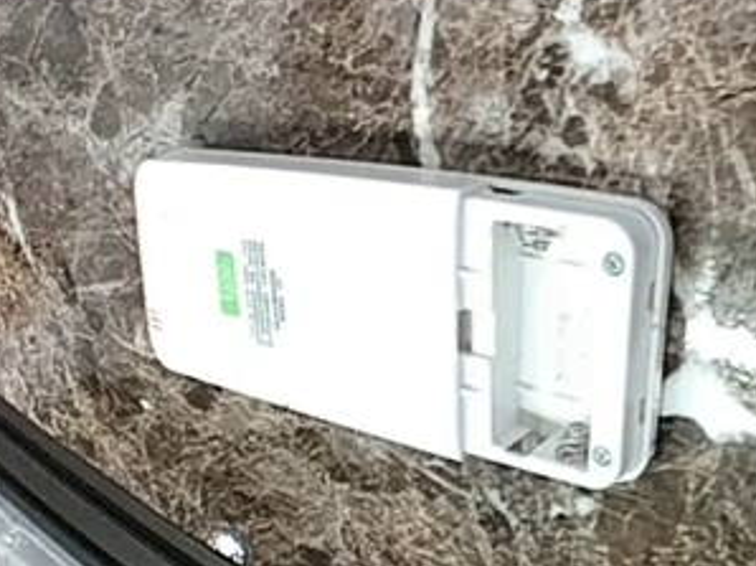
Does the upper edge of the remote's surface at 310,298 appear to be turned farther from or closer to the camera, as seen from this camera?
closer
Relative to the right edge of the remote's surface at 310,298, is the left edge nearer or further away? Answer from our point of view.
further away
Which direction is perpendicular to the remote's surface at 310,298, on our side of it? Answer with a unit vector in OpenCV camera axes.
x=-0.64, y=0.25, z=-0.73
